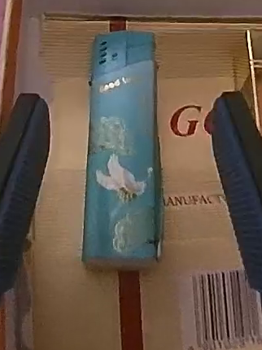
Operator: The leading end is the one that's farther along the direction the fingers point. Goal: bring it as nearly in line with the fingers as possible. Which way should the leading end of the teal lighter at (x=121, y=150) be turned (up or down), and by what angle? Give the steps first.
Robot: Ends: upper (x=120, y=30); lower (x=123, y=269)
Axis, lower to upper (right, down, forward): [-0.02, -0.95, 0.31]
Fingers: [0.00, -0.61, 0.79]
Result: turn it down by 34°
